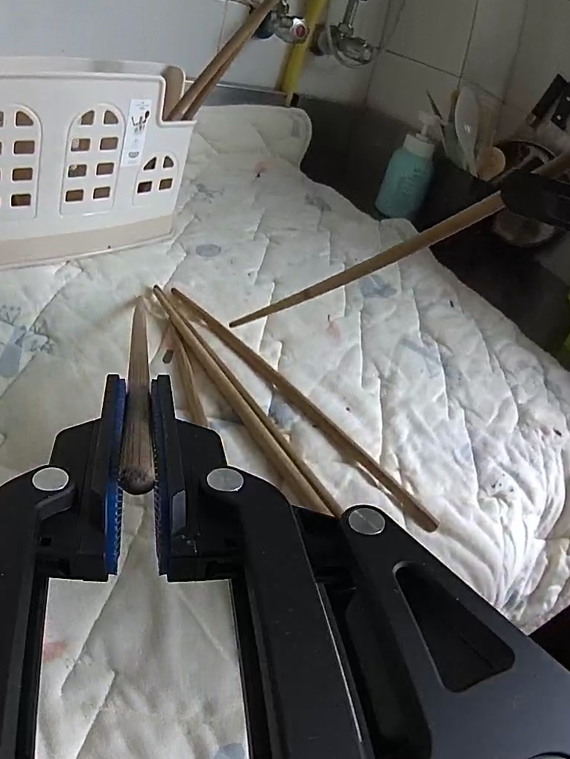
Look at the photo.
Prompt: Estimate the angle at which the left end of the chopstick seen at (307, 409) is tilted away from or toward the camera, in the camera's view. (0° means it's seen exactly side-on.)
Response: Away from the camera by 14°.

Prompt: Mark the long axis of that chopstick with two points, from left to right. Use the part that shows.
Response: (174, 288) and (437, 528)

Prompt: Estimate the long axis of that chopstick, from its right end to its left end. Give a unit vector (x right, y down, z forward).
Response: x=-0.72, y=-0.64, z=0.28

